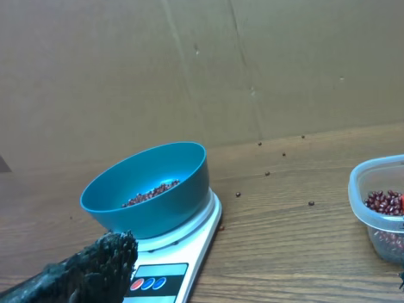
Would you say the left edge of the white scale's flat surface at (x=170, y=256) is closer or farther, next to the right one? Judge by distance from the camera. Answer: farther
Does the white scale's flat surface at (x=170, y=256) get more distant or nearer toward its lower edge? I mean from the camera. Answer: nearer
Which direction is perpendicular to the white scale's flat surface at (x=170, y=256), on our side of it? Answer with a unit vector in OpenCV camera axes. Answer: (-0.31, -0.84, -0.45)
